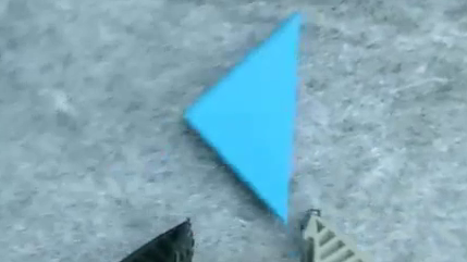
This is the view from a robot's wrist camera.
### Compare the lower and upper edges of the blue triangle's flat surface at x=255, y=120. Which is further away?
Lower.

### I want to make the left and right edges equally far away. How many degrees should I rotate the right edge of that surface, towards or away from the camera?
Turn it 5 degrees towards the camera.

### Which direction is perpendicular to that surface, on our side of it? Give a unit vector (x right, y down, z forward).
[0.04, 0.20, -0.98]

